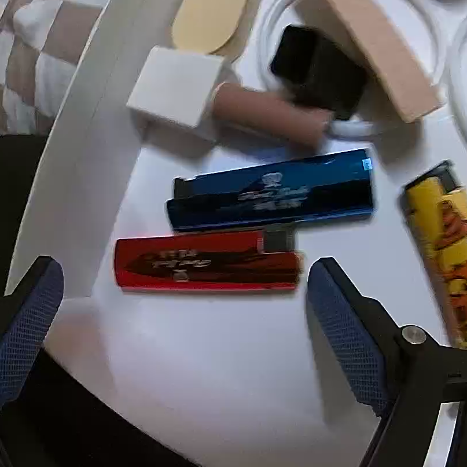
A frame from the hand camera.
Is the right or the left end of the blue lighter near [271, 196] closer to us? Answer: Right.
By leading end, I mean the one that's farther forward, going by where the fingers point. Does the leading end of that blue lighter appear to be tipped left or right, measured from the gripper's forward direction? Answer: Left.
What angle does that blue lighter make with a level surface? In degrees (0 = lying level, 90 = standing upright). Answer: 3°.
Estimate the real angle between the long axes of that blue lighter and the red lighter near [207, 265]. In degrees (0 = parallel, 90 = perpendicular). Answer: 3°.
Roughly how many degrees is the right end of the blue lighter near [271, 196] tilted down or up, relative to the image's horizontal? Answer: Up by 8°.
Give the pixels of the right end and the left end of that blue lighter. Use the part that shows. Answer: [374, 180] and [166, 209]
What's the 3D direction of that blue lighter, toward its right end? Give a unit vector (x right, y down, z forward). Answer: (0.93, -0.08, -0.35)
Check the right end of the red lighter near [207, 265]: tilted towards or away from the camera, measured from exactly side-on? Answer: Towards.
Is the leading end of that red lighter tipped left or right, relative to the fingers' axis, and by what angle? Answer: Left by 65°.
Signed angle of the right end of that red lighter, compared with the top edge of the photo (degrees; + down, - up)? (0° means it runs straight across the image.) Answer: 1
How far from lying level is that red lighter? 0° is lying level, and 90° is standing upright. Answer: 2°.
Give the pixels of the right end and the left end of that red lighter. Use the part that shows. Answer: [301, 264] and [113, 261]
